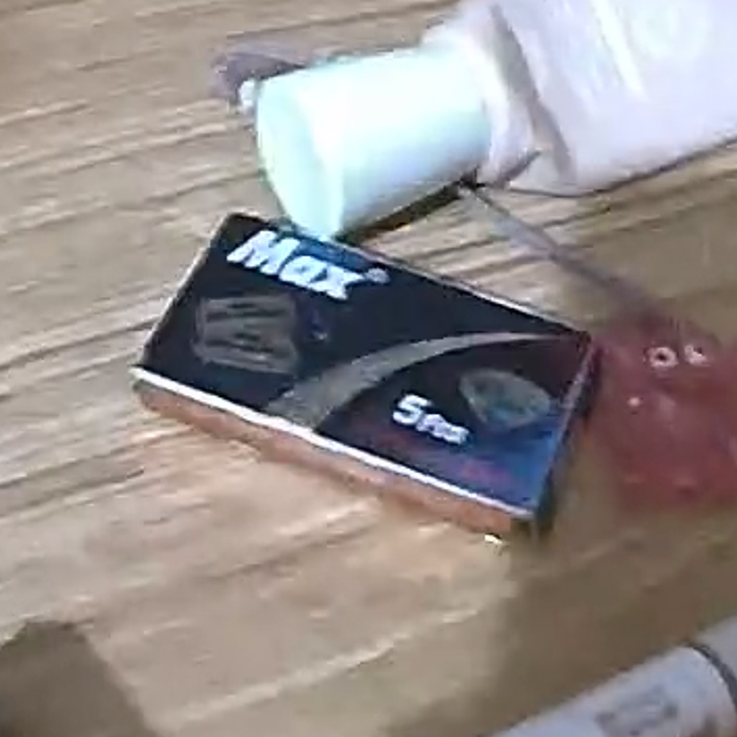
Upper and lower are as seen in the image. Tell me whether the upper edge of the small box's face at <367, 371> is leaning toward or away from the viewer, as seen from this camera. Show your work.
Normal (right, down, forward): [0.06, -0.56, -0.82]
Result: away from the viewer
